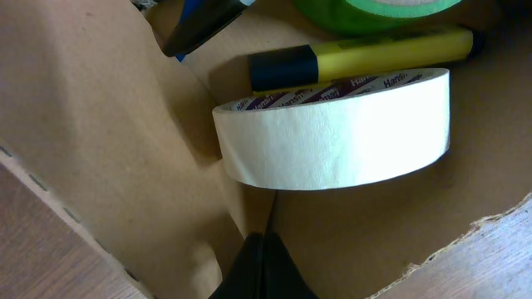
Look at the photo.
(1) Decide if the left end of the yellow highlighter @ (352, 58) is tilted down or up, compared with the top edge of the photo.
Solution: Down
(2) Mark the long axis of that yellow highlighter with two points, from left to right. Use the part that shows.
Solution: (249, 76) and (483, 37)
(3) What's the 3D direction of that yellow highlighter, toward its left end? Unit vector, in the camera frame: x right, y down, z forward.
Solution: (-0.99, 0.14, 0.09)
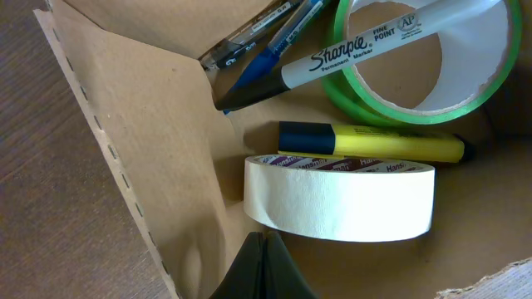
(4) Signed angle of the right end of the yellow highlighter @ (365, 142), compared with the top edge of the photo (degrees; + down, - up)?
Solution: 5
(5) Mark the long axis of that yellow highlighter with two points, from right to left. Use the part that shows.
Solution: (474, 151) and (278, 135)
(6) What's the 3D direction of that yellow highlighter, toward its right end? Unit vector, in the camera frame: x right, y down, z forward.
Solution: (1.00, 0.08, -0.01)
